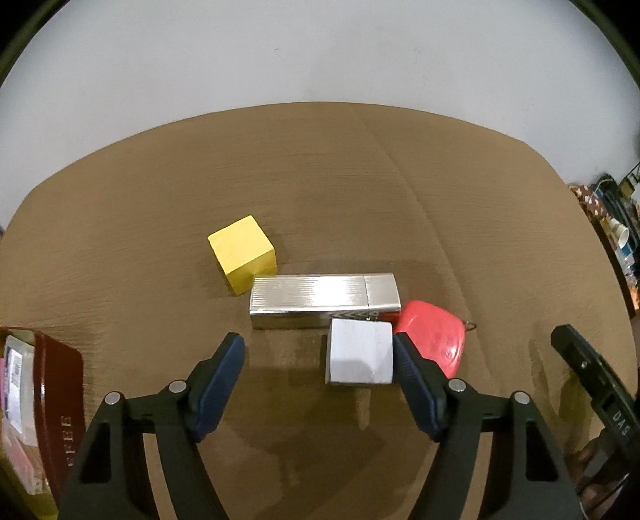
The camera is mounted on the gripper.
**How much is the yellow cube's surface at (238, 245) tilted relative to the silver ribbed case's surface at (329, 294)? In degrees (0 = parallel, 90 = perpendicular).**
9°

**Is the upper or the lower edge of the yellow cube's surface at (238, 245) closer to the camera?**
lower

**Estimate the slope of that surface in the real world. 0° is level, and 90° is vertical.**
3°

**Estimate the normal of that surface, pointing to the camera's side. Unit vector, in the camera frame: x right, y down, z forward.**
x=0.11, y=-0.51, z=-0.85

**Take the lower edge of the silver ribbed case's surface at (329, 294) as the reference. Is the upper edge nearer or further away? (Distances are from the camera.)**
further away

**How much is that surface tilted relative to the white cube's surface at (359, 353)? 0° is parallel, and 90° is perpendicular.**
7°

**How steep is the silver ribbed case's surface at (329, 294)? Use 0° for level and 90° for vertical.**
7°

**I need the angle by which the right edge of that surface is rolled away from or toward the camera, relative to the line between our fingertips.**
1° away

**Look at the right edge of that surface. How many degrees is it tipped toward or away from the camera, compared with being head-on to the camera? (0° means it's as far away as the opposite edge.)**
5° away

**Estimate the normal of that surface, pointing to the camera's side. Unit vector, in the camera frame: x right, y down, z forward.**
x=0.04, y=-0.62, z=-0.78

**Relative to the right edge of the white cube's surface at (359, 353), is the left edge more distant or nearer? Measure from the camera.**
nearer

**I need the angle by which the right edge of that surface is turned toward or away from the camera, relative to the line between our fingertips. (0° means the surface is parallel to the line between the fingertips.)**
3° away

